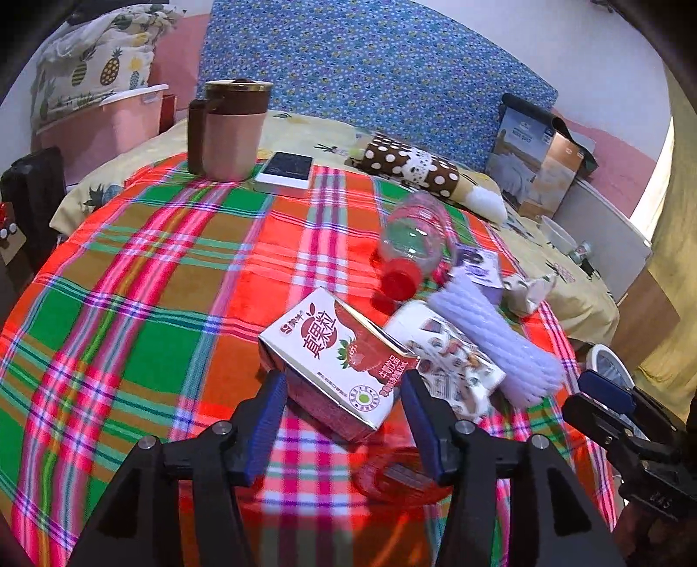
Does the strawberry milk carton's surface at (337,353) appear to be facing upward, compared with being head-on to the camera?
Yes

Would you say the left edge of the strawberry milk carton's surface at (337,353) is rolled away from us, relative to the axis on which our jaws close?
No

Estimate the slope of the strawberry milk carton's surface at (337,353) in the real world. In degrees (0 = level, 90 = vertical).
4°

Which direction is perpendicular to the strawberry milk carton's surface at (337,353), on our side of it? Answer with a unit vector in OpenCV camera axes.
[0.26, -0.67, -0.70]

